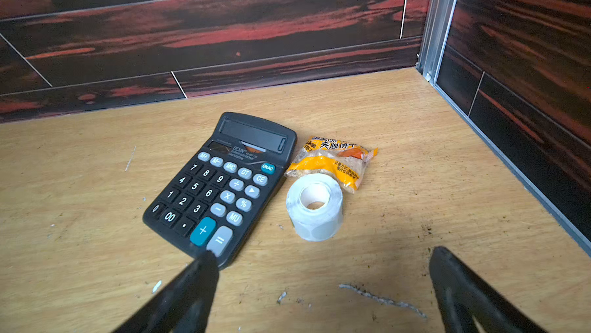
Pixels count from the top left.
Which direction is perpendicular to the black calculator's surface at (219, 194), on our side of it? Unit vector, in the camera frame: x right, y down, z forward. x=-0.25, y=-0.55, z=-0.79
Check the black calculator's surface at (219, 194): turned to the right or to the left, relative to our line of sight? to the left
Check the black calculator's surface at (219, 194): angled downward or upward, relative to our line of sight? upward
